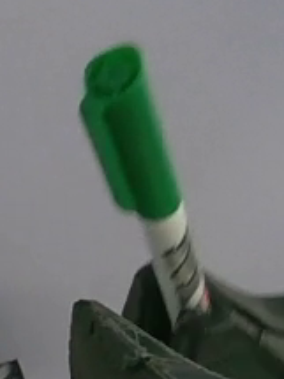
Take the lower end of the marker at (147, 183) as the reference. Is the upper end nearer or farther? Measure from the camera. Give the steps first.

Ends: upper (97, 54); lower (197, 314)
Axis, lower to upper (right, down, forward): (-0.22, -0.58, -0.78)
Result: nearer

